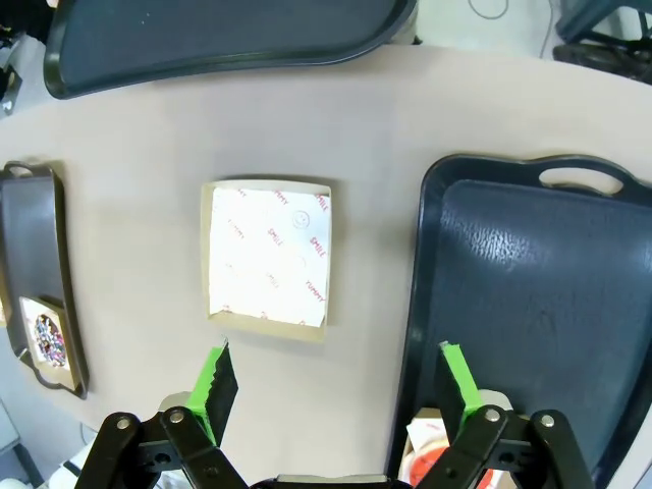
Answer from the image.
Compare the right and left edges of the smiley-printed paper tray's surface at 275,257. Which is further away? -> left
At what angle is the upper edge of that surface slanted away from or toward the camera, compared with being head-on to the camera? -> 14° toward
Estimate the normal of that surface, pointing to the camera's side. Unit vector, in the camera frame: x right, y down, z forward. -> (-0.29, 0.19, -0.94)
